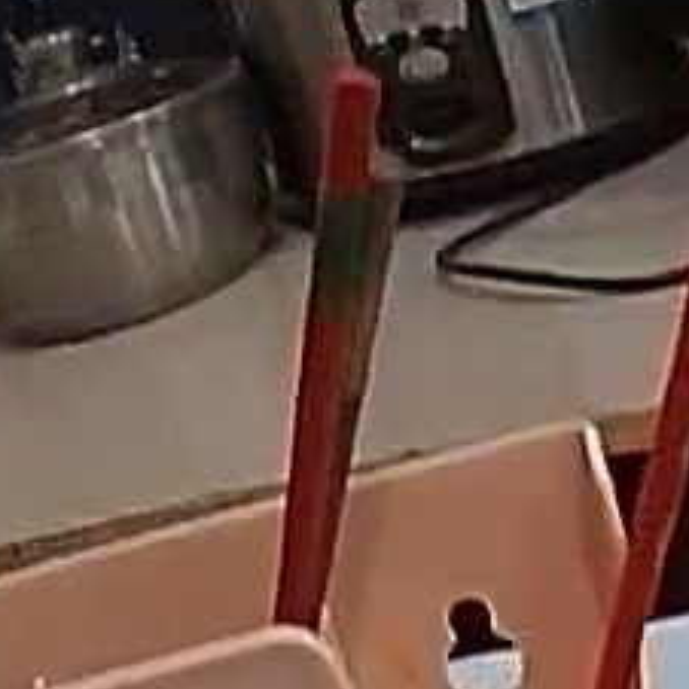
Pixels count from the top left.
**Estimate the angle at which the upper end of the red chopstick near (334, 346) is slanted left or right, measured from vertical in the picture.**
Right by 6°.

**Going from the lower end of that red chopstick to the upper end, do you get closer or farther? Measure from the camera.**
Closer.

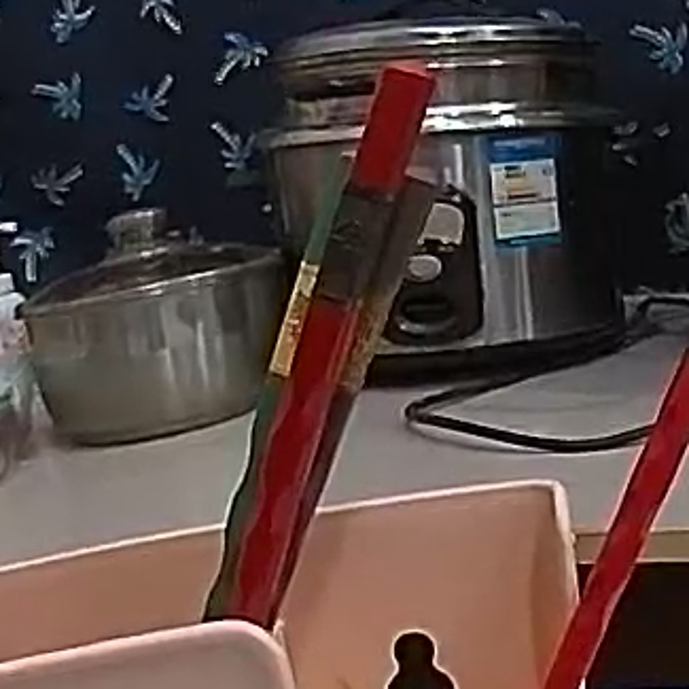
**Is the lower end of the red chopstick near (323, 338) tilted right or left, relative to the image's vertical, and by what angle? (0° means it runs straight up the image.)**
Left by 17°.

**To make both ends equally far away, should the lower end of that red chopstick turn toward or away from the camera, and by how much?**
Turn it toward the camera by 11°.

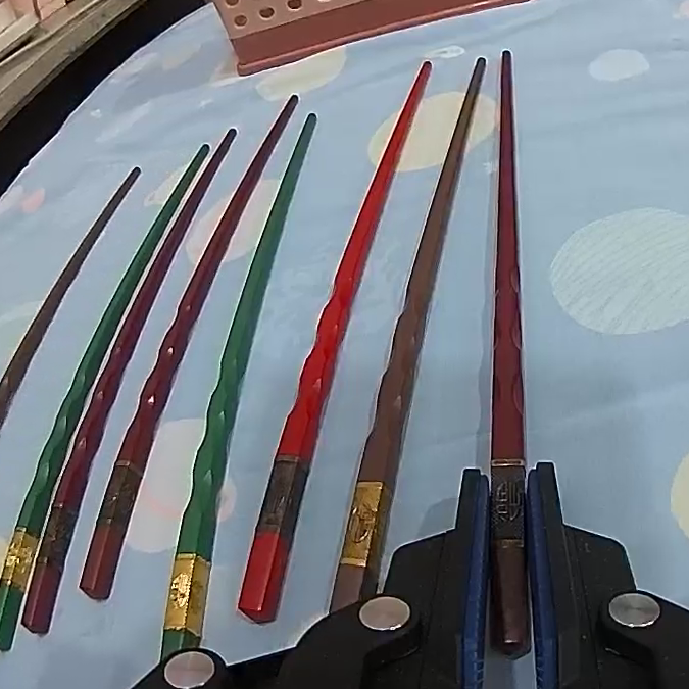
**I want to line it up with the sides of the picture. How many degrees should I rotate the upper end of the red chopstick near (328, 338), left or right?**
Turn it left by 17°.

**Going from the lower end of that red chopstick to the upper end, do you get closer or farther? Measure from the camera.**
Farther.

